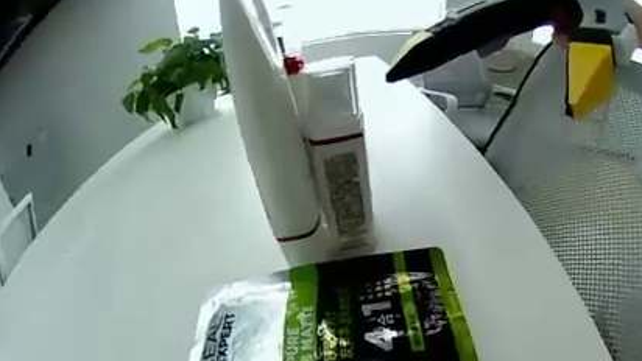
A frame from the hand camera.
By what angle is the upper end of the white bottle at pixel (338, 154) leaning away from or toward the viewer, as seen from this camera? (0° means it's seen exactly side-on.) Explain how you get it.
Ends: upper (325, 60); lower (354, 251)
Axis, lower to upper (right, down, forward): (-0.20, -0.91, -0.36)
Result: Toward the viewer by 19°.
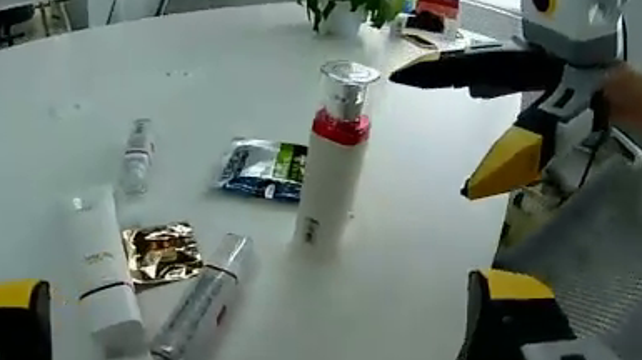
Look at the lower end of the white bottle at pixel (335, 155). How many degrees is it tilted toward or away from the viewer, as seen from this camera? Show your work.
Ends: lower (314, 248); upper (351, 61)
Axis, upper to lower (right, down, forward): (-0.16, 0.84, 0.51)
Result: Away from the viewer by 29°.
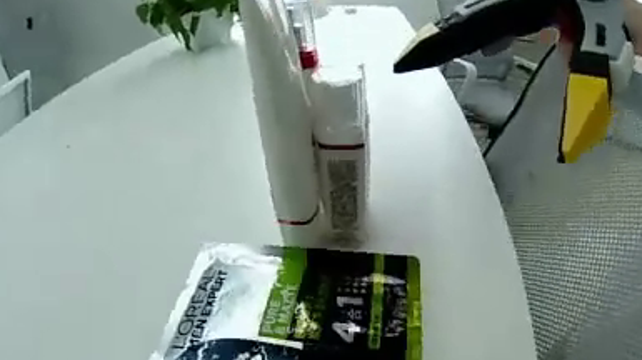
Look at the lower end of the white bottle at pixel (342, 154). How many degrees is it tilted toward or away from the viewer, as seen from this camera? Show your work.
Ends: lower (345, 242); upper (335, 66)
Axis, upper to lower (right, down, forward): (0.07, 0.87, 0.49)
Result: Away from the viewer by 27°.
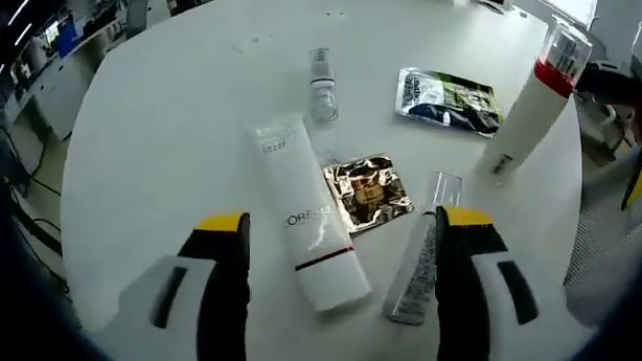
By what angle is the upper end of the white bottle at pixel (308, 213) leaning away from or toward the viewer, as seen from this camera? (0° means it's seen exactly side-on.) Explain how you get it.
Ends: upper (280, 117); lower (343, 304)
Axis, lower to upper (right, down, forward): (-0.30, -0.79, 0.54)
Result: Away from the viewer by 32°.
